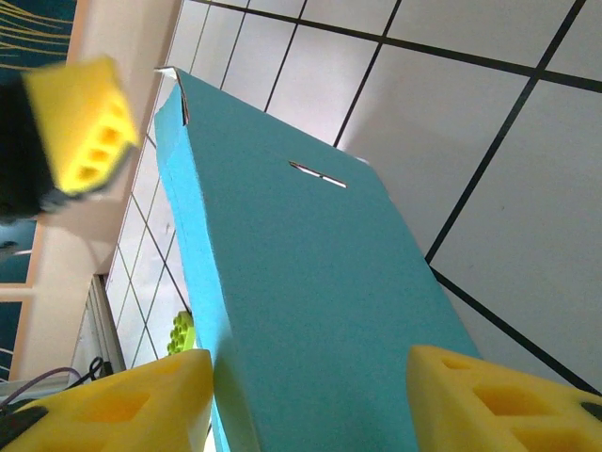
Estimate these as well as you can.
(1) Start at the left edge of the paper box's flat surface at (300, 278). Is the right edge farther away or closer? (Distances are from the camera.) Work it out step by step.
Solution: Normal (right, down, forward): [0.63, -0.57, -0.53]
Result: Farther away.
